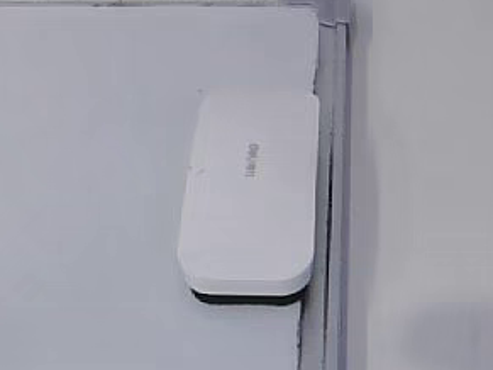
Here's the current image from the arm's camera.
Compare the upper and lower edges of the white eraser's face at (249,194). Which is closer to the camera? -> The lower edge.
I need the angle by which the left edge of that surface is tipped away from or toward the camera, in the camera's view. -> 5 deg away from the camera.
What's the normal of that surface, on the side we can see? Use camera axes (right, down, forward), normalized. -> [-0.06, -0.73, -0.68]
